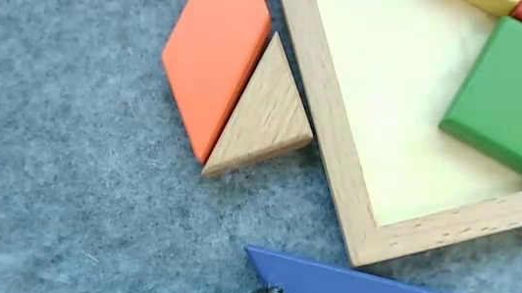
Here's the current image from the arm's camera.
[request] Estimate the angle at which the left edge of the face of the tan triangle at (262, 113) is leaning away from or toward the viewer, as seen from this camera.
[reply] 8° away.
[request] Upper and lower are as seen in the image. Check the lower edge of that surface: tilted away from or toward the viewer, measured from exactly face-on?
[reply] Toward.
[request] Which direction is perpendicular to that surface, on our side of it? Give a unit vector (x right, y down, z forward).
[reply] x=-0.13, y=-0.33, z=-0.94
